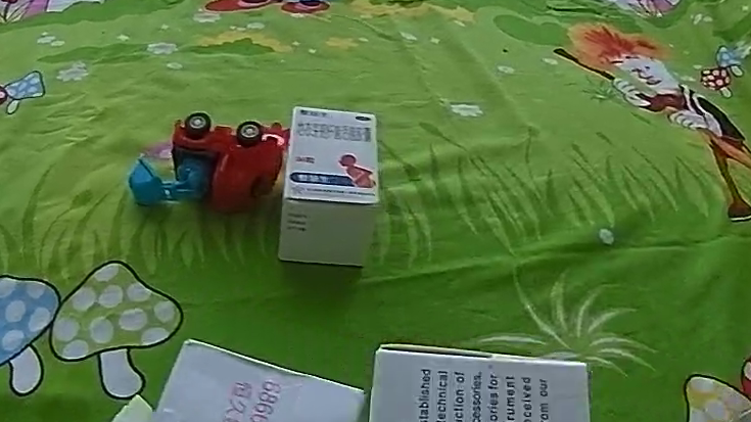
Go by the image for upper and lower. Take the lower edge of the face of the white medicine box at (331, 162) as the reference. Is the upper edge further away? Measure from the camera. yep
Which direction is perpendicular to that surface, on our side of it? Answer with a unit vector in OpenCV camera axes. x=0.16, y=-0.71, z=-0.68
